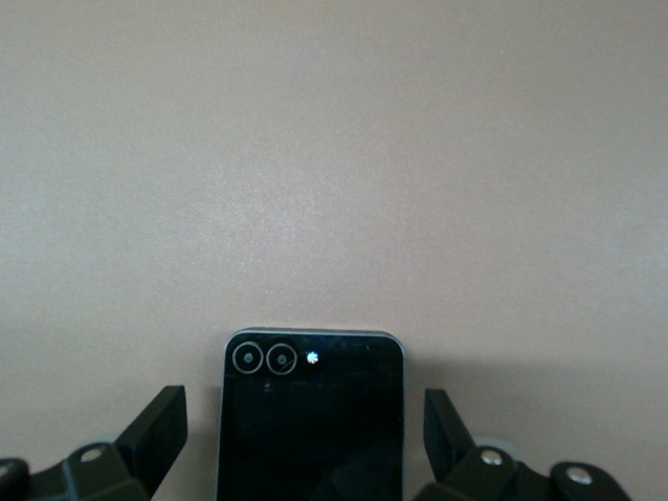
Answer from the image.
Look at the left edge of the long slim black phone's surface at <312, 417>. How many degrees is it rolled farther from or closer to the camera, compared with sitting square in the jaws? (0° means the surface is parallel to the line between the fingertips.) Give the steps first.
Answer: Normal (right, down, forward): (0.01, -0.12, -0.99)
Line between the fingertips: (1.00, -0.01, 0.00)
Result: 0 degrees
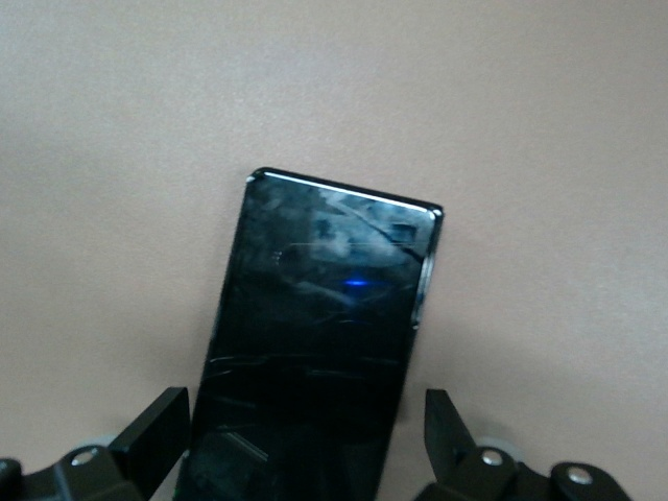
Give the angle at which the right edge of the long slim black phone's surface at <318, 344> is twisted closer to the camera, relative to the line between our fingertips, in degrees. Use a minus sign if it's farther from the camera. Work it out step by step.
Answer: Normal (right, down, forward): (0.00, 0.01, -1.00)
Line between the fingertips: (1.00, -0.01, 0.00)
Result: 0
